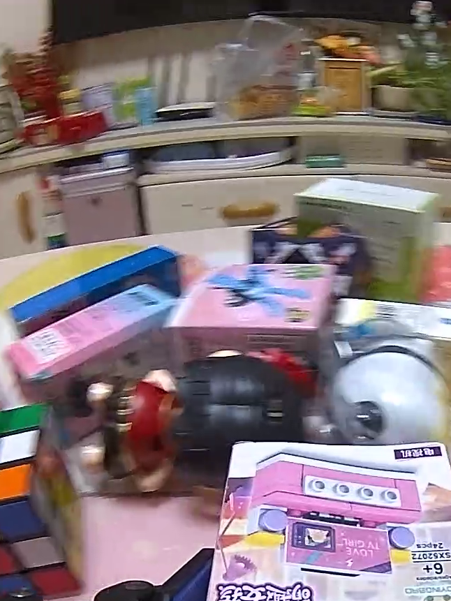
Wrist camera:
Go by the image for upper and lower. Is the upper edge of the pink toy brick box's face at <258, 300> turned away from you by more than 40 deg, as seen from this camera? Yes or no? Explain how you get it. Normal (right, down, forward): (-0.12, -0.89, -0.44)
Result: yes
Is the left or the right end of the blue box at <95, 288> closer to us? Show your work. Ends: right <178, 256>; left <13, 323>
Axis, left to right (right, down, forward): (0.85, -0.31, 0.43)
Result: left
